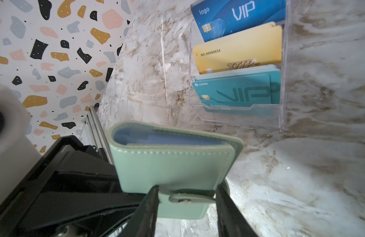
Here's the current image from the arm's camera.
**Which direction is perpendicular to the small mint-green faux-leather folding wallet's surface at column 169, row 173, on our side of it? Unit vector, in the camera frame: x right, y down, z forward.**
x=-0.03, y=0.62, z=-0.78

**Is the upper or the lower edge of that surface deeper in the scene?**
Lower

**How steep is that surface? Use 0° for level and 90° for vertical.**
58°

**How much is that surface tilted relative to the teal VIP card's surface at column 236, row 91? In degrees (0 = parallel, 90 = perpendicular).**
33°

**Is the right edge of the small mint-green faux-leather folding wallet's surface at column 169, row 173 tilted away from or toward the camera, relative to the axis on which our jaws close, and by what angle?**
Toward by 1°

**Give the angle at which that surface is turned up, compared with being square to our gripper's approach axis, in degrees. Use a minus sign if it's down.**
-11

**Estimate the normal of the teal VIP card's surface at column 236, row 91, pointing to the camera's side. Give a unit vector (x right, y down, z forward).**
x=-0.44, y=0.79, z=-0.42

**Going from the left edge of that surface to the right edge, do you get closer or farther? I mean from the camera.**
Closer

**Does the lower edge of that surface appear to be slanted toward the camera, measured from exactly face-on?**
No

